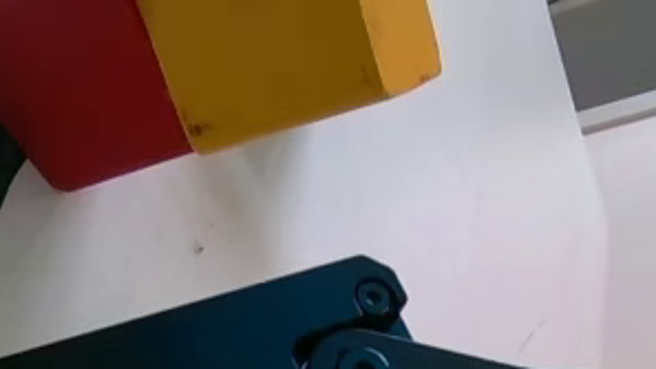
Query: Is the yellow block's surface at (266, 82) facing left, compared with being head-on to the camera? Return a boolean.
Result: True
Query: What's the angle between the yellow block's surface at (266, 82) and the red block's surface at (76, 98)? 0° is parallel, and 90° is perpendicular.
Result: 3°
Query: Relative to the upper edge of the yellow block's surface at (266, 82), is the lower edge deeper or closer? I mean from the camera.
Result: Deeper
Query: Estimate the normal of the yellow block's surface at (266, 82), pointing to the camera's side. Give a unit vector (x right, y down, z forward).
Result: [-0.20, 0.55, -0.81]
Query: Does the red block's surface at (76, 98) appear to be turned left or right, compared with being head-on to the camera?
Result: Left
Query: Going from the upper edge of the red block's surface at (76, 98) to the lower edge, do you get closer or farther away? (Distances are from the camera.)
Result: Farther away
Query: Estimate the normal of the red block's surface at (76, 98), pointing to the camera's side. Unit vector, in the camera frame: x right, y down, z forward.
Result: [-0.20, 0.59, -0.79]
